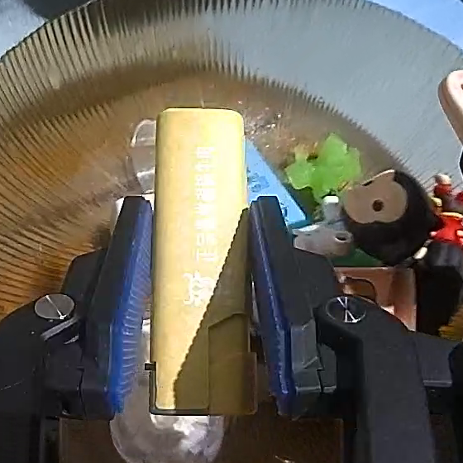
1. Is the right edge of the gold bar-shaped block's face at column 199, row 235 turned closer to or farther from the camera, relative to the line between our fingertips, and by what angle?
Farther by 4 deg
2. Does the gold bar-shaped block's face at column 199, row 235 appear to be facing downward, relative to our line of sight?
No
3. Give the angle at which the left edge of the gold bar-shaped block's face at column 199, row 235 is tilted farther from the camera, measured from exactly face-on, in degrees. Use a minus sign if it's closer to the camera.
-5
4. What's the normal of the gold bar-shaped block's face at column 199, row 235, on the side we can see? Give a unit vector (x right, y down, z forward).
x=0.15, y=-0.32, z=-0.94
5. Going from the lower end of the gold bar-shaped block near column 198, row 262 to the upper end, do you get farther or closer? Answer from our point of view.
Farther
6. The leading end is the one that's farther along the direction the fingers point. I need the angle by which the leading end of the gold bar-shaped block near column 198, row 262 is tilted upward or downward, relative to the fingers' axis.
Up by 39 deg
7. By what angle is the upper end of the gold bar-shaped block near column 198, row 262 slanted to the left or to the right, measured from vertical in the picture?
0 deg
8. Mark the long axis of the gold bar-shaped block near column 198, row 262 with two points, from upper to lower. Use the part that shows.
column 198, row 108 and column 197, row 415
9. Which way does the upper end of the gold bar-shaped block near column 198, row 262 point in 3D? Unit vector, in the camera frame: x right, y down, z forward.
x=-0.02, y=-0.95, z=0.31
